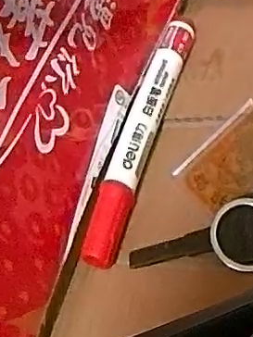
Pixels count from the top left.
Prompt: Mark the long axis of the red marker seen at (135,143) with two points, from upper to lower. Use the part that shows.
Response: (185,21) and (95,268)

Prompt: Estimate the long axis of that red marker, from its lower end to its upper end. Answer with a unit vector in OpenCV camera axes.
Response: (0.32, -0.82, 0.47)

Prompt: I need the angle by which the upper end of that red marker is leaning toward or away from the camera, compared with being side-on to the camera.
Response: 31 degrees away

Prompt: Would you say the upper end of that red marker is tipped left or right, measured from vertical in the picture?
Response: Right

